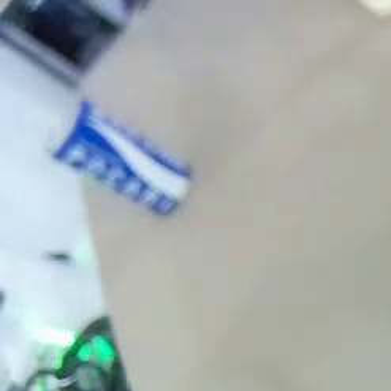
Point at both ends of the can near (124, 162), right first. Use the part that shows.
(183, 198) and (66, 126)

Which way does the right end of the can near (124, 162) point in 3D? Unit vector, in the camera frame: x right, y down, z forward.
[0.71, 0.45, 0.55]

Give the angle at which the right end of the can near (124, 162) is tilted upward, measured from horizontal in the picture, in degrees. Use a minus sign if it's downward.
-32

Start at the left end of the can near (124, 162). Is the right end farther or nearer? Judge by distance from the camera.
Farther.

